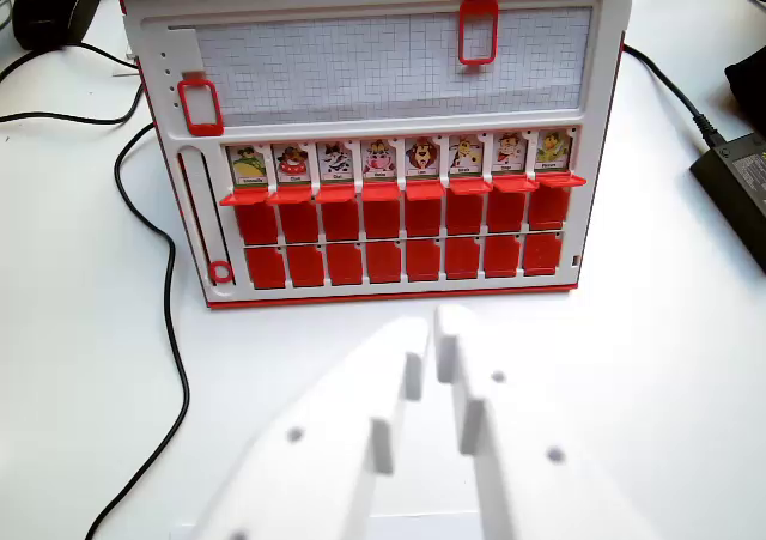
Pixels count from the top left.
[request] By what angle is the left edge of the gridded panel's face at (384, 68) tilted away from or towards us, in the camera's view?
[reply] towards by 2 degrees
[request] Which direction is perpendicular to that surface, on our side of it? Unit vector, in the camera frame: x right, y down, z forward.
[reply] [0.04, 0.46, -0.89]
